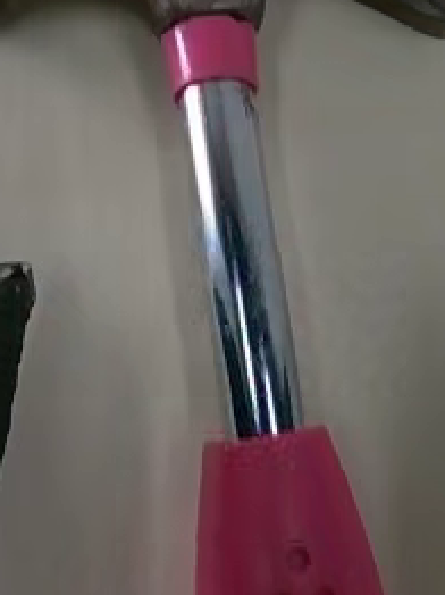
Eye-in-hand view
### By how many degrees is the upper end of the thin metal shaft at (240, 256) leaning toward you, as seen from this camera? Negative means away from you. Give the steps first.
Ends: upper (216, 81); lower (264, 434)
Axis, lower to upper (right, down, forward): [-0.13, -0.98, 0.14]
Result: -11

